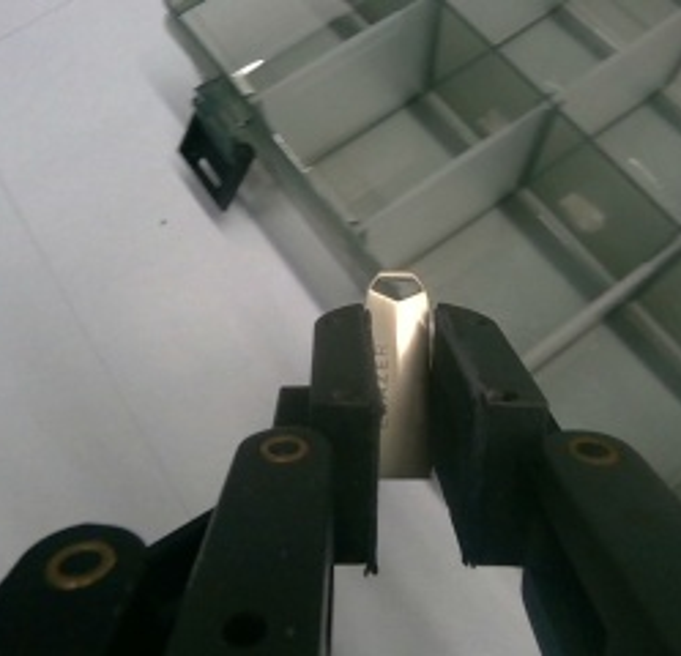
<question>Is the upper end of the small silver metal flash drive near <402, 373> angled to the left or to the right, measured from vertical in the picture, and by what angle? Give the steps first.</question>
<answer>Ends: upper <401, 271>; lower <403, 477>
Result: Left by 1 deg.</answer>
